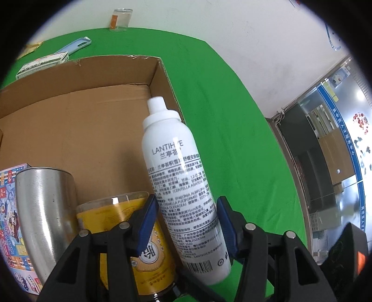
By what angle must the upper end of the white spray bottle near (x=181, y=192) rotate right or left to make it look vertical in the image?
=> Turn it 18° right
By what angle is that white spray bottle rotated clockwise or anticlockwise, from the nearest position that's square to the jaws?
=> 20° anticlockwise
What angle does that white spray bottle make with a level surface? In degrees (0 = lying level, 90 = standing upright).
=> 5°
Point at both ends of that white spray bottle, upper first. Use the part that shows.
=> (x=152, y=97) and (x=215, y=284)
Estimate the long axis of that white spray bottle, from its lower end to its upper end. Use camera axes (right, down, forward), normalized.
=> x=-0.31, y=-0.92, z=0.23
